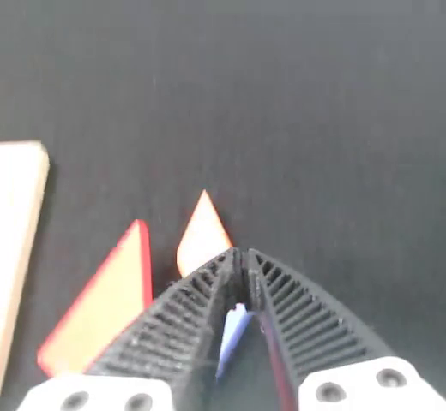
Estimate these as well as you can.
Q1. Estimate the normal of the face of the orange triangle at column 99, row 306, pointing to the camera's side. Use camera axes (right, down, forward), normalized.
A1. x=-0.12, y=-0.43, z=-0.90

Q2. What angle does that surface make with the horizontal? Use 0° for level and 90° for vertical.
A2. 5°

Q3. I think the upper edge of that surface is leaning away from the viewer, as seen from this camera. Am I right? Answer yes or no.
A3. Yes

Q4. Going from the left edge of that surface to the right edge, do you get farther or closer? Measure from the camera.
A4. Closer

